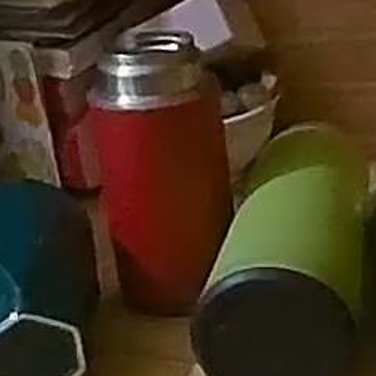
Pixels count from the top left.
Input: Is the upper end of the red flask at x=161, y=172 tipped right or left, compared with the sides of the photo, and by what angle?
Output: 4 deg left.
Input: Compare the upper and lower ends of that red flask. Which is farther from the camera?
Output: Lower.
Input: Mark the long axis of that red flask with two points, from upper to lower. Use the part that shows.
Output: x=150, y=30 and x=172, y=314
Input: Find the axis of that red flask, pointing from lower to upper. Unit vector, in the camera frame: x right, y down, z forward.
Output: (-0.07, -0.94, -0.32)
